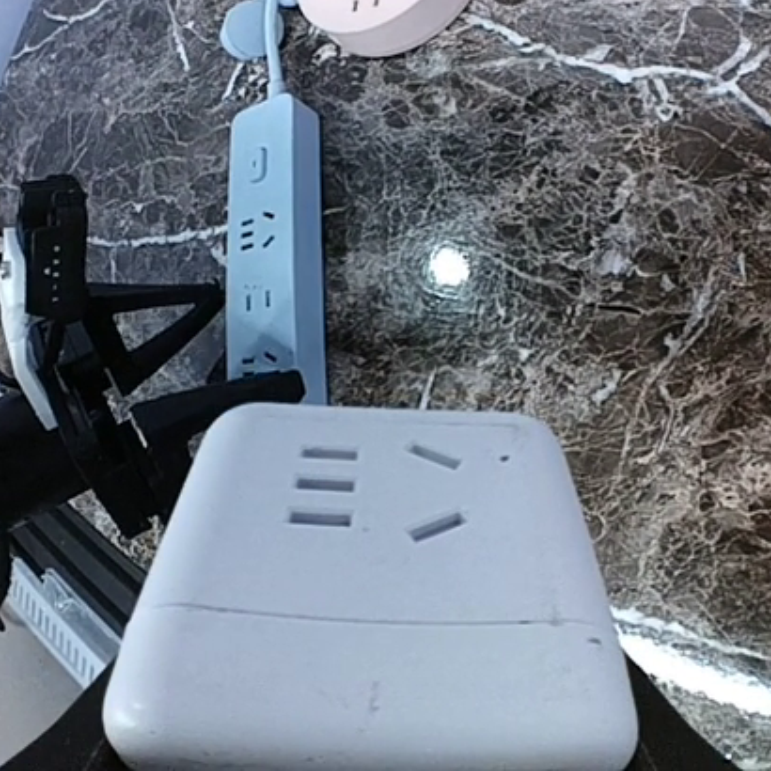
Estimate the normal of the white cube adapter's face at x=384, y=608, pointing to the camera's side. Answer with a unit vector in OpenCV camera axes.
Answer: x=0.01, y=-0.82, z=-0.58
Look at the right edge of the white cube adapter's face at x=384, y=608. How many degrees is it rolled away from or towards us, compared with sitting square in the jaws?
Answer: Away from us by 1 deg.
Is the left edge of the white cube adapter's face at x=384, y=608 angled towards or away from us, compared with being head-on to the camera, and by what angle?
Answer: Towards us by 1 deg.
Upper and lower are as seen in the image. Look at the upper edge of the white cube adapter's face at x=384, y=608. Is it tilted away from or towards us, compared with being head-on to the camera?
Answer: Away from us.
